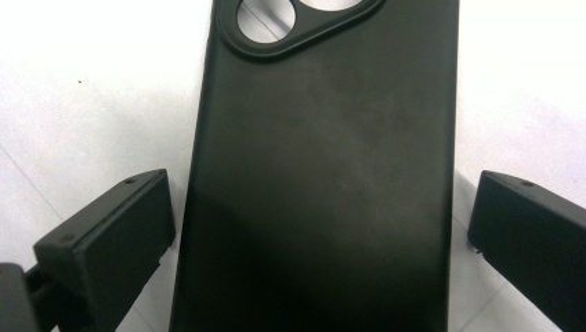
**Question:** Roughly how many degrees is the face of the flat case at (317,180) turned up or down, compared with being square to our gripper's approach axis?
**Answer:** Up by 22 degrees

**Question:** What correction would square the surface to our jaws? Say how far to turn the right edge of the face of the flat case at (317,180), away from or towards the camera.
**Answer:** 0 degrees

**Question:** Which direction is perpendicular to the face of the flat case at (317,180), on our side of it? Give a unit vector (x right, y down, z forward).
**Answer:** (0.01, -0.07, -1.00)

